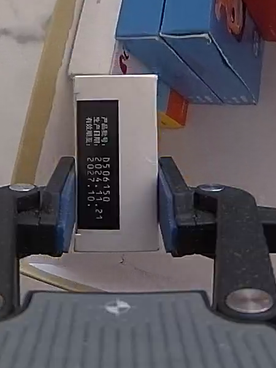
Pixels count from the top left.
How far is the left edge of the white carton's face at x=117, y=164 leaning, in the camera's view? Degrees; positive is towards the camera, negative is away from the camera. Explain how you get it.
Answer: Normal (right, down, forward): x=0.00, y=0.05, z=-1.00
Result: -2
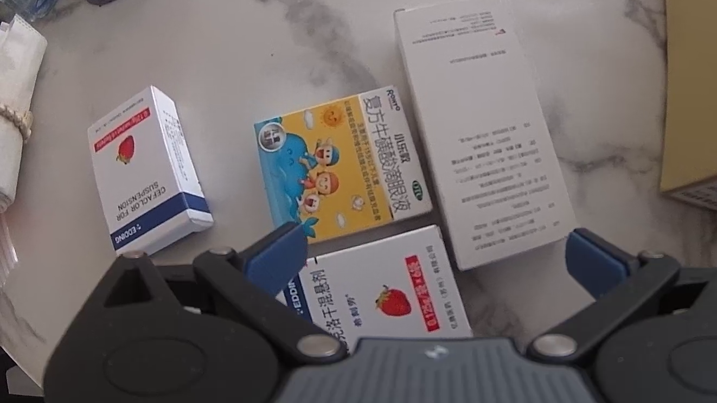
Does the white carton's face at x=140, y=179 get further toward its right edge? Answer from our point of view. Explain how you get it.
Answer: Normal (right, down, forward): x=-0.10, y=-0.10, z=-0.99
Result: no
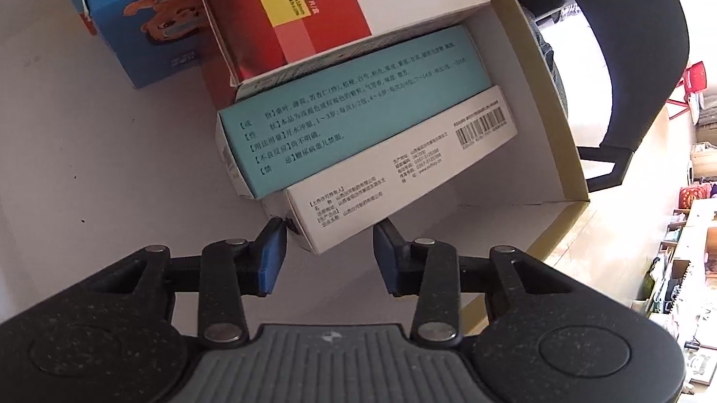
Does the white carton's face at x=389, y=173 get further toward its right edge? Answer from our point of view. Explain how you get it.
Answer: Normal (right, down, forward): x=0.40, y=0.01, z=-0.92
Result: yes
